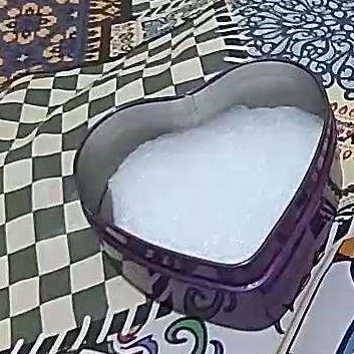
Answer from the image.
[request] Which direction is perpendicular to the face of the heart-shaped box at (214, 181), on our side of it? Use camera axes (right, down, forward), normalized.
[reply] [-0.35, -0.67, -0.66]
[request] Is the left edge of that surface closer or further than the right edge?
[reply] further
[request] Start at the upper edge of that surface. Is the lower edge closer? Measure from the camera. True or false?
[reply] true
